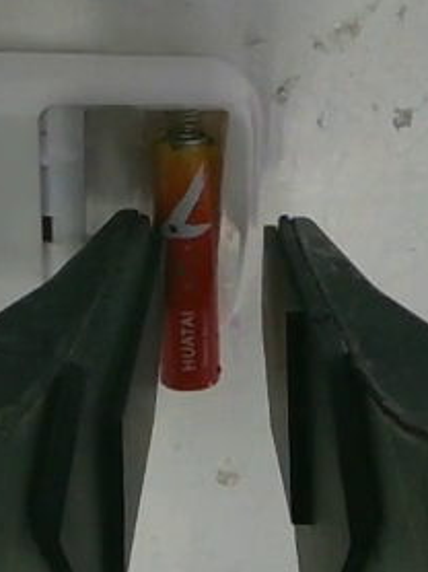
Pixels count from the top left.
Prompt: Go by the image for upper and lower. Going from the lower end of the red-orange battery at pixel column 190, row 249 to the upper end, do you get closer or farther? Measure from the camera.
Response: closer

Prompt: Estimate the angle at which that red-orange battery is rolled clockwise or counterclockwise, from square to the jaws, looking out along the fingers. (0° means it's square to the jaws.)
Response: 1° CCW

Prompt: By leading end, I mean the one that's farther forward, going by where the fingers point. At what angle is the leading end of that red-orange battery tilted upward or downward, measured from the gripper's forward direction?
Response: 52° up

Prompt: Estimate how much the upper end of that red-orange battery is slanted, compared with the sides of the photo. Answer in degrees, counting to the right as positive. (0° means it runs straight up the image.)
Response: -1

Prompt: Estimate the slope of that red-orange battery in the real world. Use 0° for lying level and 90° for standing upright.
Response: 17°

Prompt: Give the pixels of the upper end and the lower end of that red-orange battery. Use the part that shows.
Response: column 187, row 114 and column 194, row 390

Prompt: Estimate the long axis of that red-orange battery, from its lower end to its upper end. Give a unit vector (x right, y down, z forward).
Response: x=-0.02, y=-0.93, z=-0.38

